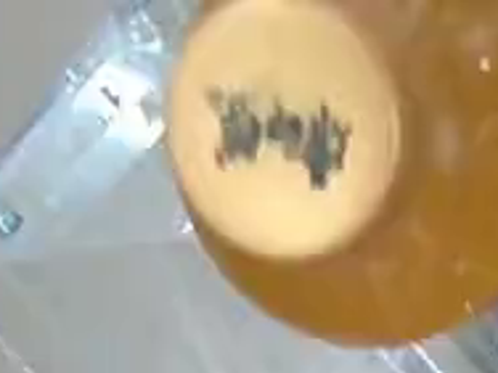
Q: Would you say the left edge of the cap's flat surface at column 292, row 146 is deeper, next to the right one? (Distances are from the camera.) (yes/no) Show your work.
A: Normal (right, down, forward): [-0.26, 0.01, -0.97]
Result: yes
